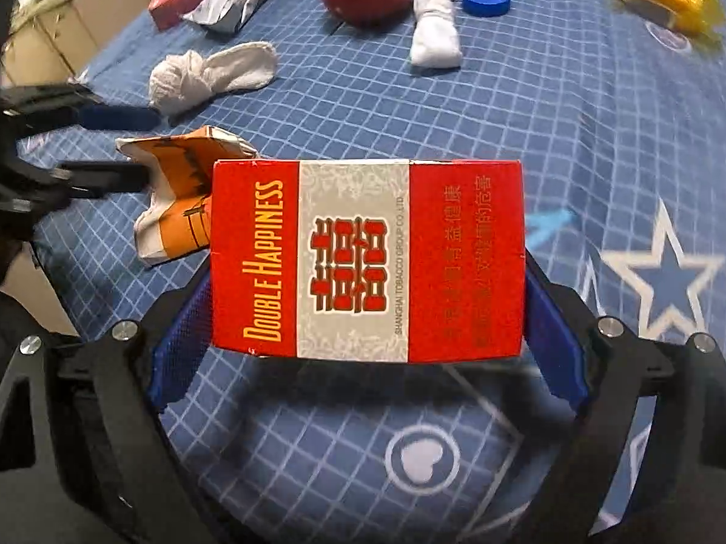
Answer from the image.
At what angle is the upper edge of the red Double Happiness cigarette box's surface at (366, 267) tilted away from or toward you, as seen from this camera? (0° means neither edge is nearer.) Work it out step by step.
Normal (right, down, forward): x=-0.07, y=0.08, z=-0.99
Result: Toward by 4°
